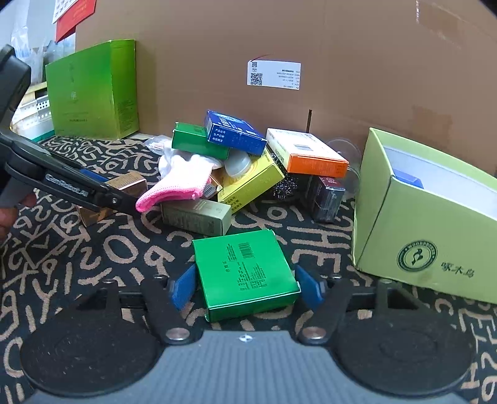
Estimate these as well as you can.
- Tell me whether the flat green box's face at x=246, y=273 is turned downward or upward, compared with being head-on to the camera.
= up
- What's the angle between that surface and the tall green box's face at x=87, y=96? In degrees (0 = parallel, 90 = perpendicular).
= 88°
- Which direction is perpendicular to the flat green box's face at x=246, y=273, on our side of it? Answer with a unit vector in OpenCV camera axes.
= [0.06, -0.78, -0.62]
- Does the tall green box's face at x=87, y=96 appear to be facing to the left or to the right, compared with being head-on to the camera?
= left
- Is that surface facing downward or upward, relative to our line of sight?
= down
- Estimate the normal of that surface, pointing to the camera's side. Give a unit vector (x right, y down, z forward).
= [-0.25, 0.56, -0.79]
